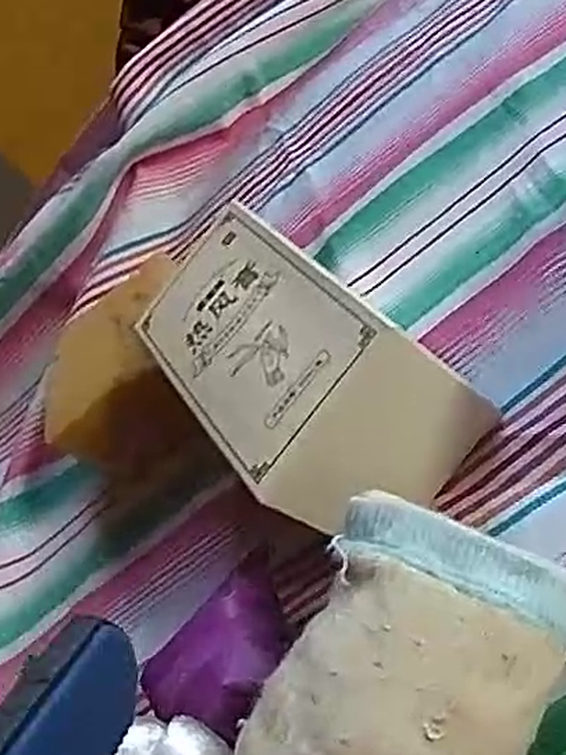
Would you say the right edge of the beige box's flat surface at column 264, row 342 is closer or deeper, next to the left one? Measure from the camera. Closer.
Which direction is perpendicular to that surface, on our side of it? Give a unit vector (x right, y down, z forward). x=-0.64, y=-0.44, z=-0.63
